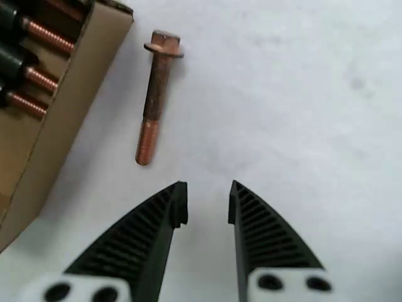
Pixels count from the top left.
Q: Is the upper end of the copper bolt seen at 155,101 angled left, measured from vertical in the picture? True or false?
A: false
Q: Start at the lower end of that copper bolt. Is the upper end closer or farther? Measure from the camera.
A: closer
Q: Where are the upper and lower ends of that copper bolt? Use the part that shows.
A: 166,32 and 143,166
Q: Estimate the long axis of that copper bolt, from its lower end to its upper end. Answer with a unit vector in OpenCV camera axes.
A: (0.23, -0.89, -0.38)
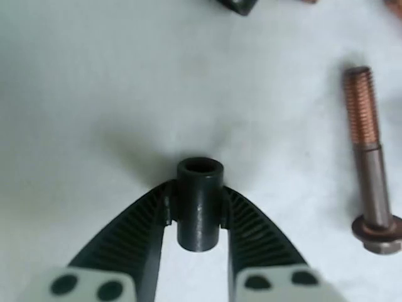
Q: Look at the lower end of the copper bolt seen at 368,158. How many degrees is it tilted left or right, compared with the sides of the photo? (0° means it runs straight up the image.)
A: 8 degrees right
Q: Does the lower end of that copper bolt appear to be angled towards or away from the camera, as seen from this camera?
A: away
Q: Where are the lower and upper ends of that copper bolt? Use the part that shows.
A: 381,254 and 355,66
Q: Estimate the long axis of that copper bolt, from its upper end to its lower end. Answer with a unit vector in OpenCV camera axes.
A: (0.31, 0.90, 0.31)
